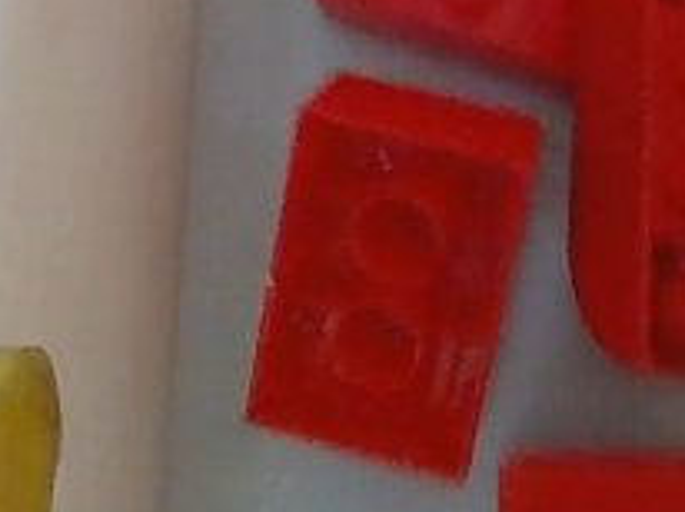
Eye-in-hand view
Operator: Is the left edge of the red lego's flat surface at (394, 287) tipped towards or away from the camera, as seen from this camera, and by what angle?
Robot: 6° away
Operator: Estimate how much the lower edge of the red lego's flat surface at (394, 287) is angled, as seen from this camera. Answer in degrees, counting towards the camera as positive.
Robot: 2
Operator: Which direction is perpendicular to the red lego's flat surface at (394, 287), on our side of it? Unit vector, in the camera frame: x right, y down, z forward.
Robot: x=-0.14, y=-0.05, z=-0.99
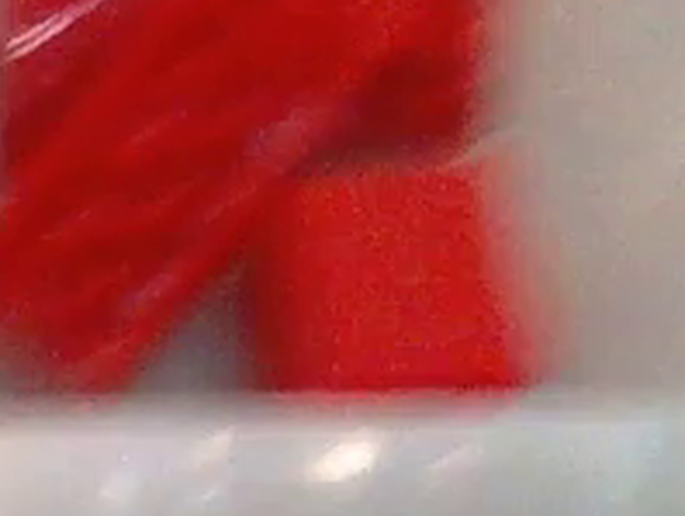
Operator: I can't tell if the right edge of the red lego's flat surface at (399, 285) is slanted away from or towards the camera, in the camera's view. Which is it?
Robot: away
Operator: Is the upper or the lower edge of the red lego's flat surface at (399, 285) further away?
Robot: upper
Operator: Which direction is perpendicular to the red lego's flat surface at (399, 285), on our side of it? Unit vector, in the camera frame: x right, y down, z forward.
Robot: x=0.22, y=-0.54, z=-0.81
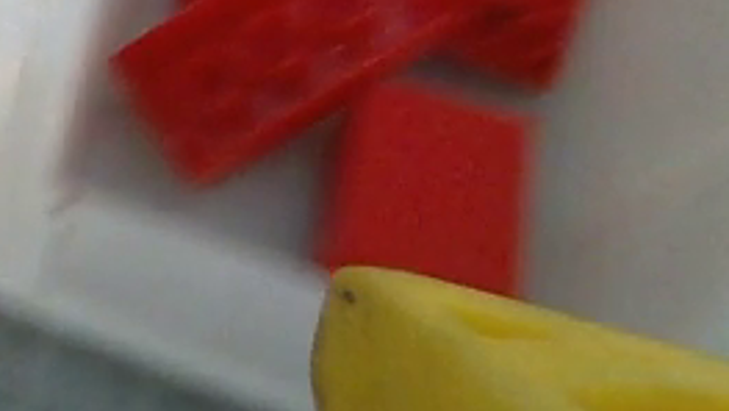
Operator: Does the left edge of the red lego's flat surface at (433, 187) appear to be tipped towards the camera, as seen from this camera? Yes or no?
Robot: yes
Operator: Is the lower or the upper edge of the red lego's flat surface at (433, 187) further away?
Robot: upper
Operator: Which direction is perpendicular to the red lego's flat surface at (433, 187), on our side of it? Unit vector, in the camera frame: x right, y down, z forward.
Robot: x=0.22, y=-0.28, z=-0.93
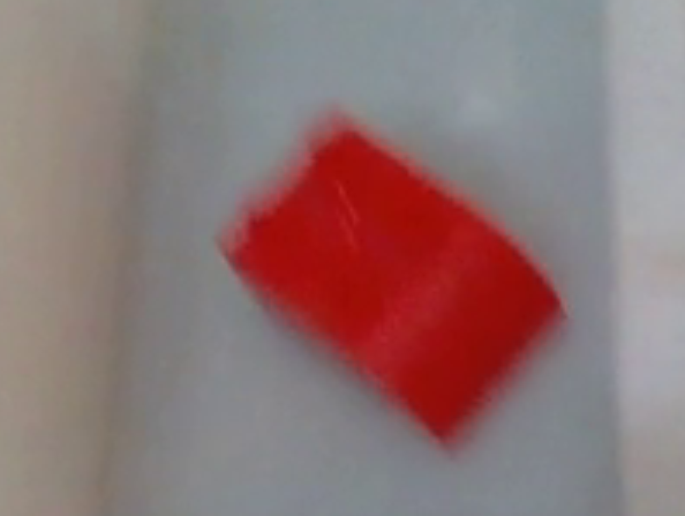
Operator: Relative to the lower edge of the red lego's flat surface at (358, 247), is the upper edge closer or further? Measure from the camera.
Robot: further
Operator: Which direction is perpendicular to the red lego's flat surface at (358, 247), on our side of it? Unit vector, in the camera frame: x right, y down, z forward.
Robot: x=-0.36, y=-0.42, z=-0.84
